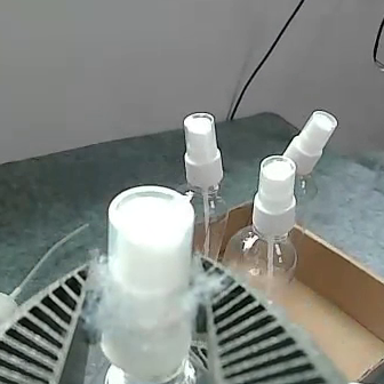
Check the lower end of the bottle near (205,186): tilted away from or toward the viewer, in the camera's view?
Away

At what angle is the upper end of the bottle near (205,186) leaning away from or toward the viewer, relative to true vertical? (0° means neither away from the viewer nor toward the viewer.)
Toward by 8 degrees

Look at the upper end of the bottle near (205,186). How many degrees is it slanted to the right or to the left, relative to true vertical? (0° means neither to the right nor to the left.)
Left by 17 degrees

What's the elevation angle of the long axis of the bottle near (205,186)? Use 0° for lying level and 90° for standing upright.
72 degrees

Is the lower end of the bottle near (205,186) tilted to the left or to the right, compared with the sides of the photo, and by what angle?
Right by 6 degrees

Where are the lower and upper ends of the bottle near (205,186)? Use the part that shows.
(213,260) and (198,112)

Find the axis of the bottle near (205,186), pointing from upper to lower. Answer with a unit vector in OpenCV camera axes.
(0.10, 0.82, 0.57)

